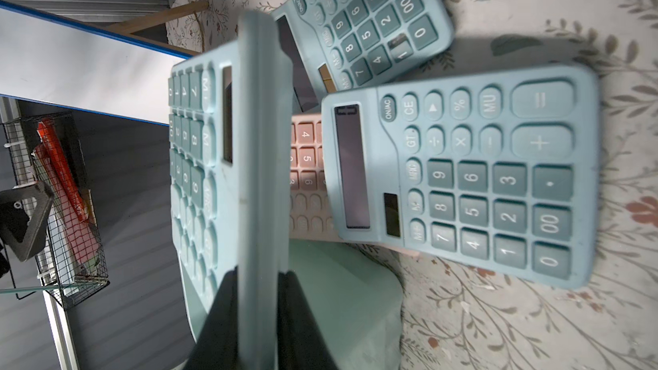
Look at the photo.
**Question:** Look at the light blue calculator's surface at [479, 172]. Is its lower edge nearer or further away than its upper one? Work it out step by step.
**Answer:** Normal (right, down, forward): [-0.45, 0.39, -0.80]
Result: further away

